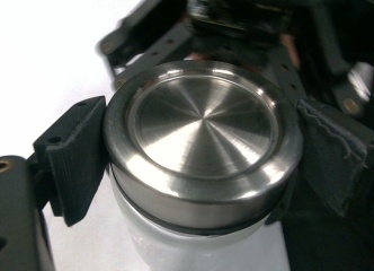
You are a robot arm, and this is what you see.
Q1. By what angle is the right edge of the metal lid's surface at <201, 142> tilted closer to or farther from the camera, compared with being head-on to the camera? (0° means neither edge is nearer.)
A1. farther by 6 deg

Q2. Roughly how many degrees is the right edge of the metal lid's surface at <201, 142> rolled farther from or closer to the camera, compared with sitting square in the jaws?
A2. farther by 2 deg

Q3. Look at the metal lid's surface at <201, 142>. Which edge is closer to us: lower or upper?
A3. lower

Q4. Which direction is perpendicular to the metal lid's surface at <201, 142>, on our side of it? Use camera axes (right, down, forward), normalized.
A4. x=0.04, y=-0.58, z=-0.81

